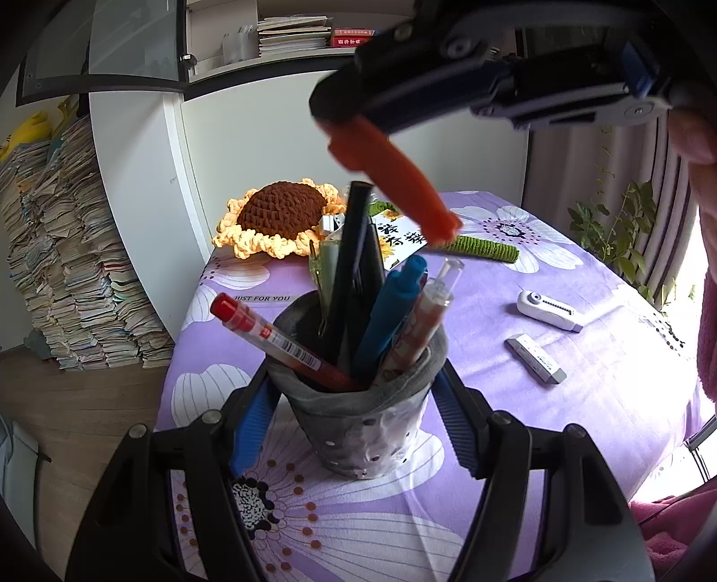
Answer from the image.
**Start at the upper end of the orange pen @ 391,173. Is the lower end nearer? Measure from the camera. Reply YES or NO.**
YES

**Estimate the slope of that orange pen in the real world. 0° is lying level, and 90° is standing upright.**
37°

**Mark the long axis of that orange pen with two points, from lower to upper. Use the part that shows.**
452,240 and 325,112

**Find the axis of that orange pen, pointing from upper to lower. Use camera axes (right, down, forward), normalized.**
x=0.63, y=0.77, z=-0.07

